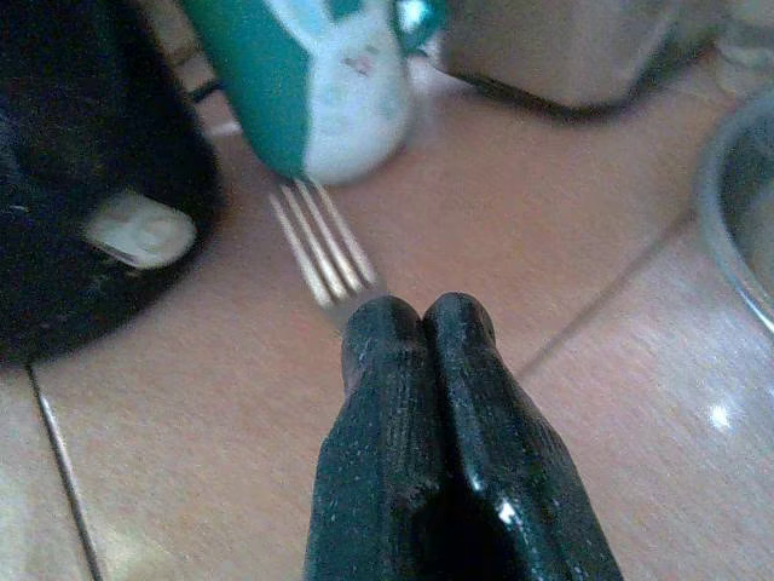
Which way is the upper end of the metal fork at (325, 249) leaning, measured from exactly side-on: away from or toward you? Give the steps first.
Ends: upper (288, 181); lower (362, 316)
Axis, lower to upper (right, down, forward): x=-0.42, y=-0.68, z=0.60
Result: Away.

